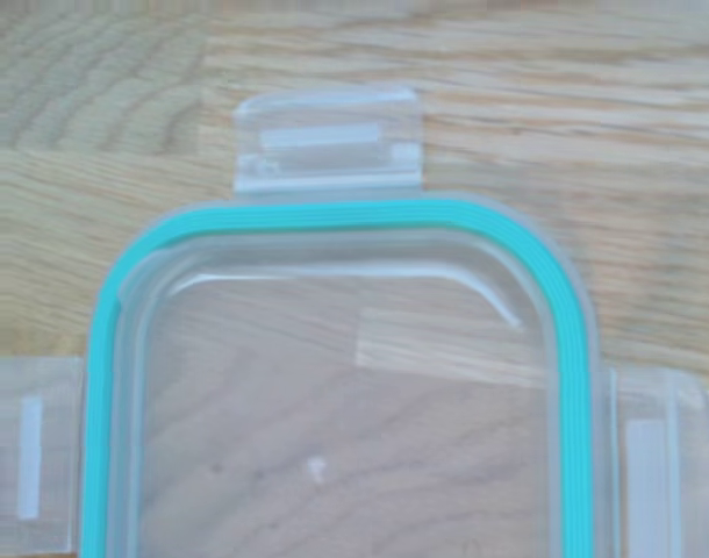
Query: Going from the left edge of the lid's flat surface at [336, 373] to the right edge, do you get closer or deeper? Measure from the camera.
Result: Closer
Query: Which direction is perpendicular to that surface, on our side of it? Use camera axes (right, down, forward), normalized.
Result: (-0.30, -0.09, -0.95)
